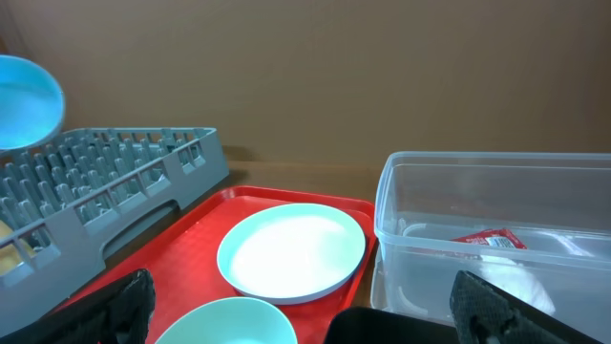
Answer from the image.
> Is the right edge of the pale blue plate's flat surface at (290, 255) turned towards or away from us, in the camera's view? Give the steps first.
Normal (right, down, forward): x=-0.12, y=-0.90, z=-0.43
Result: towards
